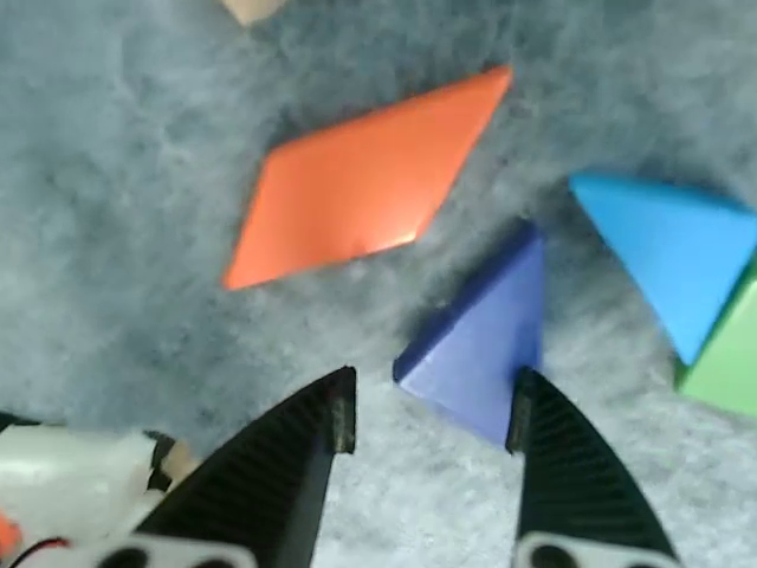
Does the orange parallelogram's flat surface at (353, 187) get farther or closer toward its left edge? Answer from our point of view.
Farther

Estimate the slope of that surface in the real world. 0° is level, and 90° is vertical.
1 deg

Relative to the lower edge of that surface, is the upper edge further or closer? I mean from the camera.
Closer

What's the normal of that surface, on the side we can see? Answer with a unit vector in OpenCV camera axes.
(-0.16, 0.51, -0.85)

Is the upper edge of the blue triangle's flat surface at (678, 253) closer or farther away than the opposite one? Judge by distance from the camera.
Closer

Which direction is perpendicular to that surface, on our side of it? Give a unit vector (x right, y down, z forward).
(-0.20, 0.49, -0.85)

